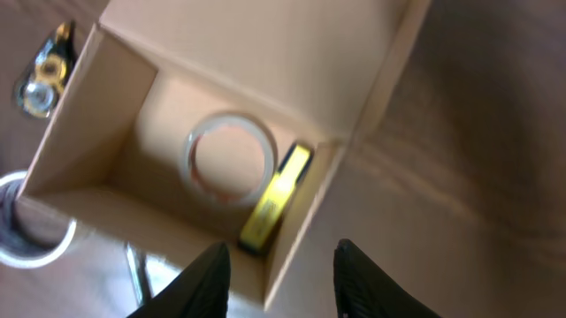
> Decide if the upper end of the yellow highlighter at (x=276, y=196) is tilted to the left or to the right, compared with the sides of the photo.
Right.
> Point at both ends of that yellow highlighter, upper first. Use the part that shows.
(x=304, y=146) and (x=246, y=249)
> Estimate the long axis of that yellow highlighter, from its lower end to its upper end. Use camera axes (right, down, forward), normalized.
(0.49, -0.87, -0.06)
